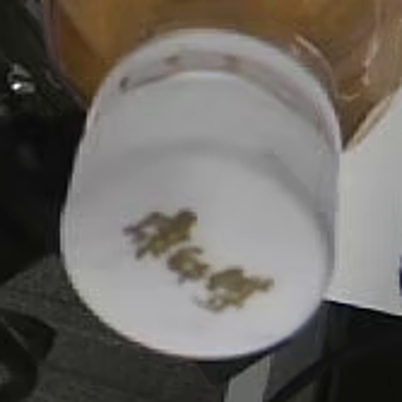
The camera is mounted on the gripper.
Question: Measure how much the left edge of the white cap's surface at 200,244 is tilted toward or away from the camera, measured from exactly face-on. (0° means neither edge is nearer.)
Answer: away from the camera by 11°

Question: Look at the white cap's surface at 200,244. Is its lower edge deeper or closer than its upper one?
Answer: deeper

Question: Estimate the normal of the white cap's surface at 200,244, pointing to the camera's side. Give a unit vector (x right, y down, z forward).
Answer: [-0.17, 0.40, -0.90]

